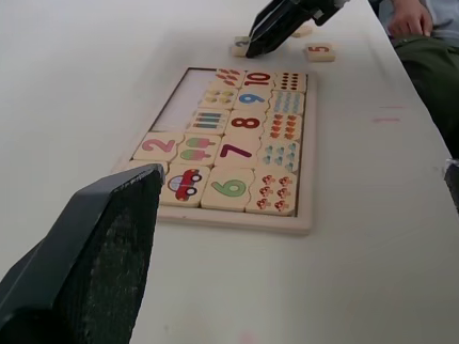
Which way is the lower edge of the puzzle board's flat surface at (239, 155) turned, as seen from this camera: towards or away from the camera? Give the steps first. Normal (right, down, forward): x=-0.04, y=-0.78, z=-0.62
Result: towards the camera
